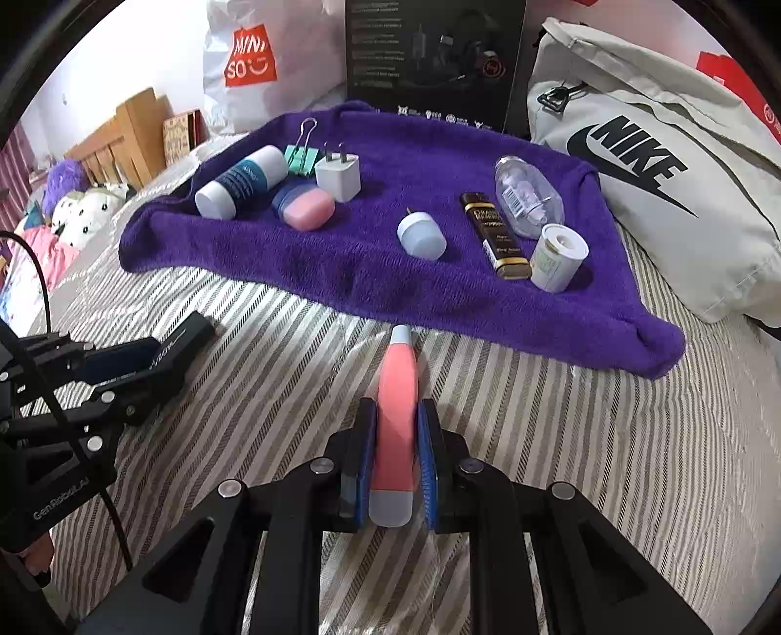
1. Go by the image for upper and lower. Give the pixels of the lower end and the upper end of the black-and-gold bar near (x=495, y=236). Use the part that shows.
(x=519, y=283) and (x=468, y=190)
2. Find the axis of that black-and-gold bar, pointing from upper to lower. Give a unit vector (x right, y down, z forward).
x=0.14, y=0.82, z=-0.55
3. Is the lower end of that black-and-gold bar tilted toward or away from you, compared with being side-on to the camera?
toward
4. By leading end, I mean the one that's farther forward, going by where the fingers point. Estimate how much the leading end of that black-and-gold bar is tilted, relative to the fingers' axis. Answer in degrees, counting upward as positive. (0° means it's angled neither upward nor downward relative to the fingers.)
44
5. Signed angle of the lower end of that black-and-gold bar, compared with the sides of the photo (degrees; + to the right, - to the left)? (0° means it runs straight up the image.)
29
